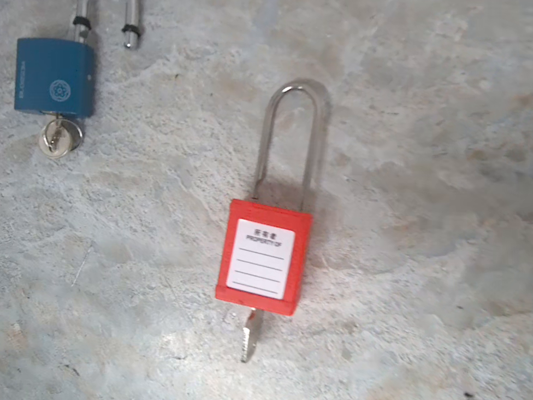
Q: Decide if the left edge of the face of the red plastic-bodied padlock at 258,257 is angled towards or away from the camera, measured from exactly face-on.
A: Away
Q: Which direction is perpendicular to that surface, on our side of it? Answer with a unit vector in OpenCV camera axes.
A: x=-0.22, y=-0.04, z=-0.98
